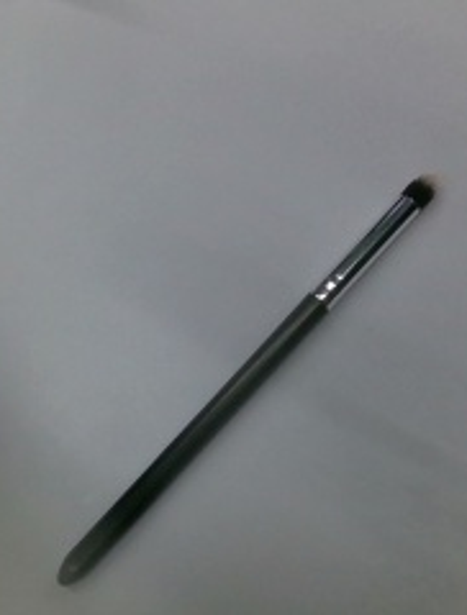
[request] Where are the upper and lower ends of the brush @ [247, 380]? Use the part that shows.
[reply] [430, 181] and [60, 582]
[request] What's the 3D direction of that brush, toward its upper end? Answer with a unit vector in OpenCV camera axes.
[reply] [0.68, -0.72, 0.16]
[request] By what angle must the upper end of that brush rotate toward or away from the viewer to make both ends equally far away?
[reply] turn it 6 degrees toward the viewer
